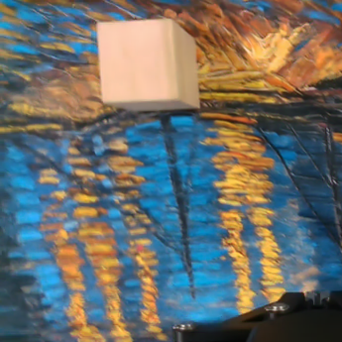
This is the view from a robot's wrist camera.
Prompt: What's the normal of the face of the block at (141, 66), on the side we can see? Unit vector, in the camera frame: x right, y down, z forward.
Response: (-0.31, 0.02, -0.95)

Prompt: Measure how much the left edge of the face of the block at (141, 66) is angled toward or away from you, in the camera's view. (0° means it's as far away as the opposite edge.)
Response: away from me by 21 degrees

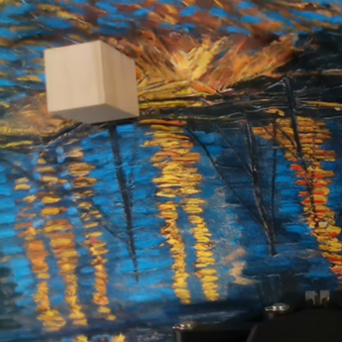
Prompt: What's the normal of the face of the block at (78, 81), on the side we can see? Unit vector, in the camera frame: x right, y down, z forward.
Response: (-0.43, -0.09, -0.90)

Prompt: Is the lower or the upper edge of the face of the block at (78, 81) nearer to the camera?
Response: the lower edge

